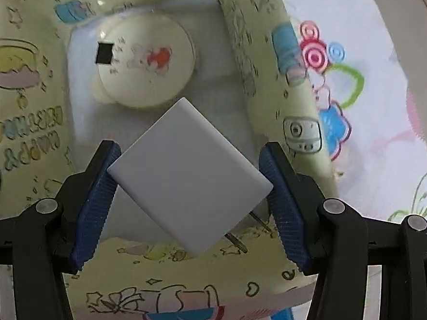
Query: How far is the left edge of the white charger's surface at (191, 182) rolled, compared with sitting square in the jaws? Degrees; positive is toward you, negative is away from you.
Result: -3
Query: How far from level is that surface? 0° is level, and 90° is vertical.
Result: 1 degree.
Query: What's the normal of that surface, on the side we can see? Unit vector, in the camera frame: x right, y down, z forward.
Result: x=0.03, y=0.03, z=-1.00
